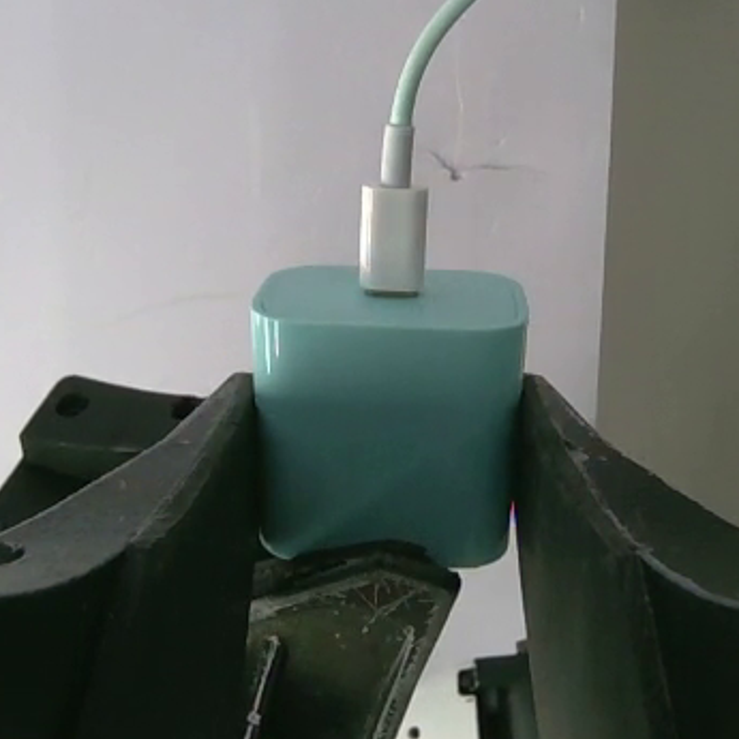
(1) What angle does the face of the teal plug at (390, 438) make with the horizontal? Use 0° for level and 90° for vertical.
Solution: 80 degrees
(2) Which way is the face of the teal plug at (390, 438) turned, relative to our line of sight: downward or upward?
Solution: downward
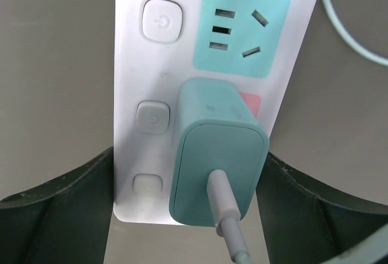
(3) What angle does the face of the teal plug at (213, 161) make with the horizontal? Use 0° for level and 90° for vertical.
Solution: 2 degrees
